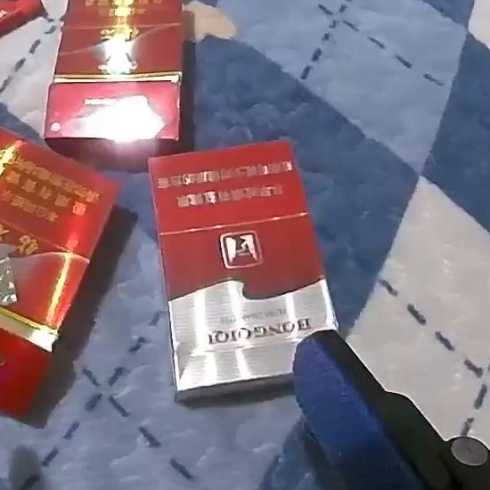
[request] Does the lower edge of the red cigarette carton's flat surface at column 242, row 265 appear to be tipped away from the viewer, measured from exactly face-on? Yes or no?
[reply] No.
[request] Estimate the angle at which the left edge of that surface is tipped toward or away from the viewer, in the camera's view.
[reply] Toward the viewer by 7 deg.
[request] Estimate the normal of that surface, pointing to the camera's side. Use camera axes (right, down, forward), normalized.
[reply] (0.12, -0.37, -0.92)
